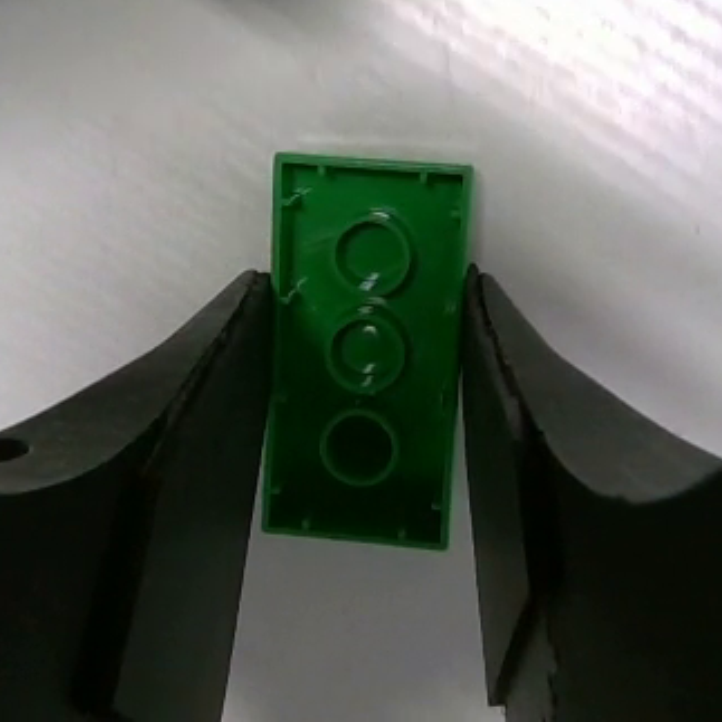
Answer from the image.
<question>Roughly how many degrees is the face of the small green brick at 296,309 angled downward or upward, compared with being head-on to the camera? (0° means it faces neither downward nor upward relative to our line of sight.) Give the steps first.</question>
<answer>Normal (right, down, forward): [-0.12, 0.20, -0.97]
Result: 8 degrees down</answer>
